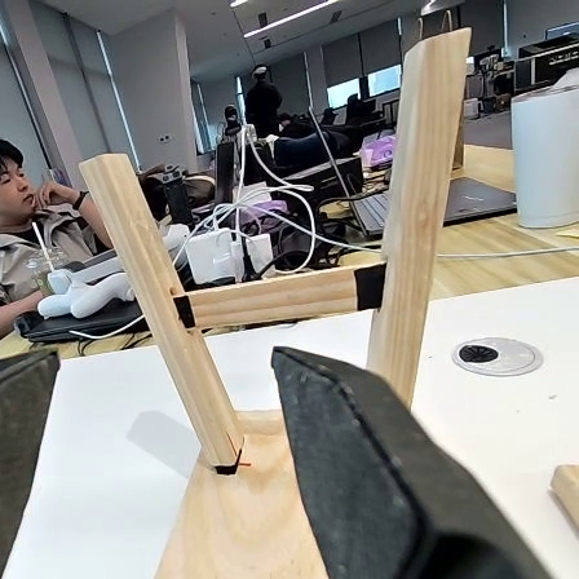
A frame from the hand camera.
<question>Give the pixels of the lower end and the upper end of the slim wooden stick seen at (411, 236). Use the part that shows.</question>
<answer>(389, 403) and (436, 34)</answer>
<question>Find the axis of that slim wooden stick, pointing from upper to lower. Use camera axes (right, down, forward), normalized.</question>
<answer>[-0.02, 0.97, 0.23]</answer>
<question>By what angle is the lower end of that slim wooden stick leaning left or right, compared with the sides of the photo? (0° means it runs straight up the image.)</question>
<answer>left by 7 degrees</answer>
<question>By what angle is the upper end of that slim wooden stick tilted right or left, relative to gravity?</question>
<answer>right by 9 degrees</answer>
